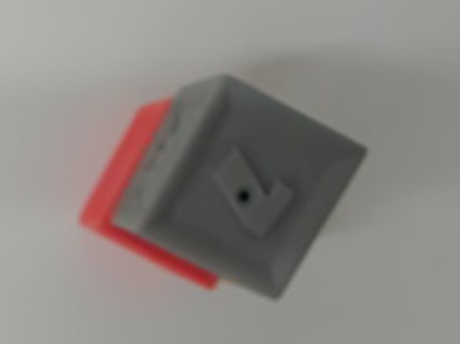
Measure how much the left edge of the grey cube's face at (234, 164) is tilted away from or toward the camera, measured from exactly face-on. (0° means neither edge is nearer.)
19° toward the camera.
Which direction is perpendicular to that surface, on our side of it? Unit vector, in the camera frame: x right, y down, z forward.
(0.31, 0.01, -0.95)
